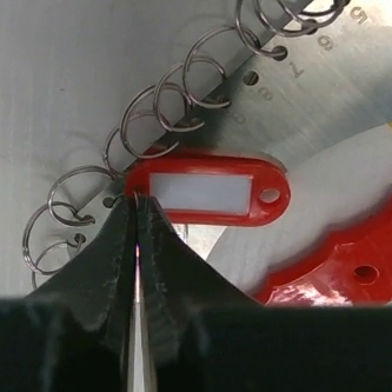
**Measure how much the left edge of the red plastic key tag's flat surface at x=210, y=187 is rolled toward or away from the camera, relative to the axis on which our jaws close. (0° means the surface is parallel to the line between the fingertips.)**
6 degrees away

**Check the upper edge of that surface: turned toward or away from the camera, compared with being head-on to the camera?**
toward

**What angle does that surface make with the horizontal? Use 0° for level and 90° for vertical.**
4 degrees

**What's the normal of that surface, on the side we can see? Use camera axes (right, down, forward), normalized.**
(-0.02, 0.45, -0.89)

